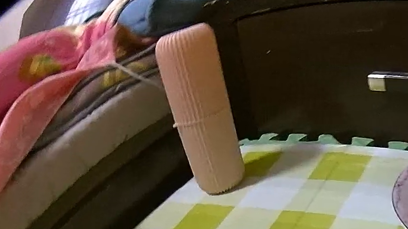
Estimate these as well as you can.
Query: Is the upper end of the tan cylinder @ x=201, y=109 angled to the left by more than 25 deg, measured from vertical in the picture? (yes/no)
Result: No
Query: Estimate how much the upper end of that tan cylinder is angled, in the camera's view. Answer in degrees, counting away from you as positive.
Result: -16
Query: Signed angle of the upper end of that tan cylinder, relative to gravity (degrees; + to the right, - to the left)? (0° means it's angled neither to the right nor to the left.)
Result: 2
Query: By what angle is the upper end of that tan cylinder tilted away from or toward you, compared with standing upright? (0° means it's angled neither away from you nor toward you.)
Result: Toward by 2 deg
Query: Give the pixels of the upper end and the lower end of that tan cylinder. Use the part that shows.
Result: x=182, y=28 and x=224, y=191
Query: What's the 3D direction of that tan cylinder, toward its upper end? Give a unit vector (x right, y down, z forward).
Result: (-0.28, -0.92, -0.28)
